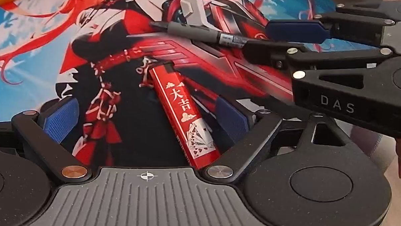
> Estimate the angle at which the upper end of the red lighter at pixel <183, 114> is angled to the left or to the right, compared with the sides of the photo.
to the left by 27 degrees
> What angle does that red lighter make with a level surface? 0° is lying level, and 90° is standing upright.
0 degrees
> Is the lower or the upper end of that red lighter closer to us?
the lower end
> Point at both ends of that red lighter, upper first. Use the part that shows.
<158, 64> and <209, 164>
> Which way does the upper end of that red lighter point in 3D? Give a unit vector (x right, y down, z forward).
(-0.46, -0.83, 0.32)
